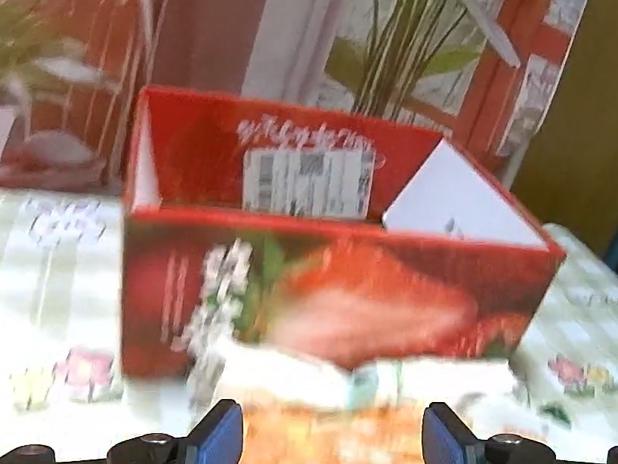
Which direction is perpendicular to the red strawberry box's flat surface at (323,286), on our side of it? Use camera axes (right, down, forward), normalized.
x=0.23, y=0.52, z=-0.82
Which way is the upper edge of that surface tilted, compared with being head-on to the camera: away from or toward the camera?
Toward.
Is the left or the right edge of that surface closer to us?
Left.
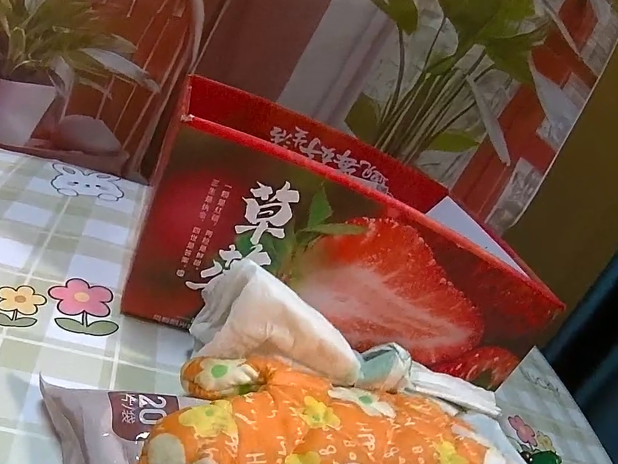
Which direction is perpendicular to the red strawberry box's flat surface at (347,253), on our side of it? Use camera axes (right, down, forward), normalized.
x=0.19, y=0.42, z=-0.89
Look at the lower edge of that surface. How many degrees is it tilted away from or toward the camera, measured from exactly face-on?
29° away.
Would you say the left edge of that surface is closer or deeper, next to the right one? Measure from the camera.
Closer.
